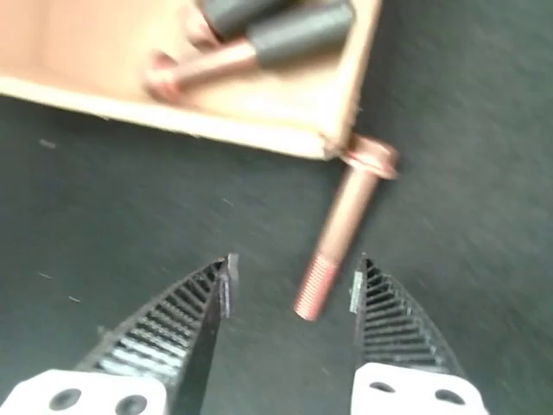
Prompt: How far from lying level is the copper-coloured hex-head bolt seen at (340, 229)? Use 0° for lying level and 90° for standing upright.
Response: 0°

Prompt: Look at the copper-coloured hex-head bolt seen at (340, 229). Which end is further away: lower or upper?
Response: Lower

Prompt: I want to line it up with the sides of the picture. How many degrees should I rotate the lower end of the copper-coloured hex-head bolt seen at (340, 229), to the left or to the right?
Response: Turn it 23° right

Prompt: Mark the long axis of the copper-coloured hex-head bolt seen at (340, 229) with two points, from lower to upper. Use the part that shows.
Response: (303, 318) and (378, 140)

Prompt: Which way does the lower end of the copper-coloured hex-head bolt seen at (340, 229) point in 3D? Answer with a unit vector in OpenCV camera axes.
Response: (-0.30, 0.88, 0.37)

